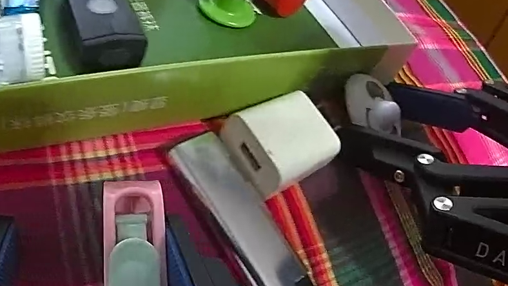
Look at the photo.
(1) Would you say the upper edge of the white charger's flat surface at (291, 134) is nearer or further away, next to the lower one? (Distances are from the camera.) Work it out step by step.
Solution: Normal (right, down, forward): (0.45, -0.52, -0.72)
Result: further away
